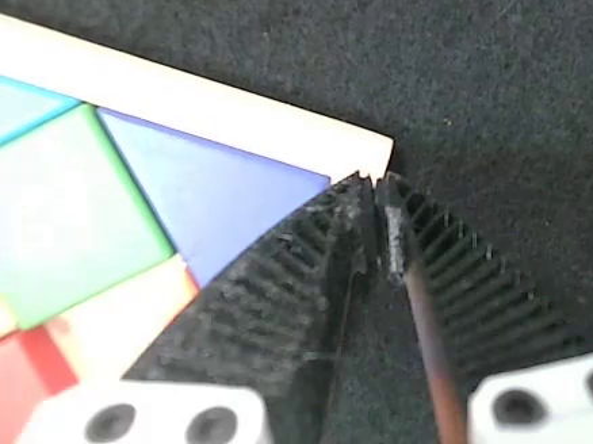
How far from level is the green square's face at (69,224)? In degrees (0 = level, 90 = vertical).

4 degrees

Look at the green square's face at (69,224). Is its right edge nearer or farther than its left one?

Nearer

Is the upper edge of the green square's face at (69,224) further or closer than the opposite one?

Closer

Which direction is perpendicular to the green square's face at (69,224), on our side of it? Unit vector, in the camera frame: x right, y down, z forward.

[-0.15, 0.23, -0.96]

